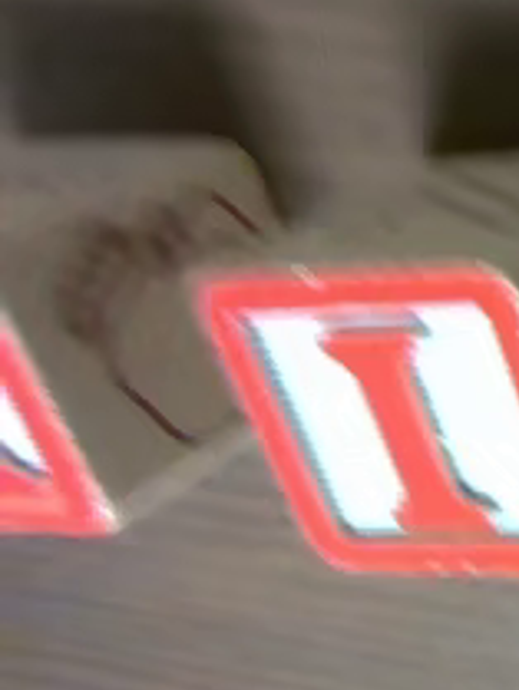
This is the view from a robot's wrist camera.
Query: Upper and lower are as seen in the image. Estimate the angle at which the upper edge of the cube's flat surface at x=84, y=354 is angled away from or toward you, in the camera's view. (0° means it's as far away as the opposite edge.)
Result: toward by 1 degree
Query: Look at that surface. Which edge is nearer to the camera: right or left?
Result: left
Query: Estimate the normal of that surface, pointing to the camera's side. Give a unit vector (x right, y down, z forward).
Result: x=0.70, y=0.00, z=-0.72
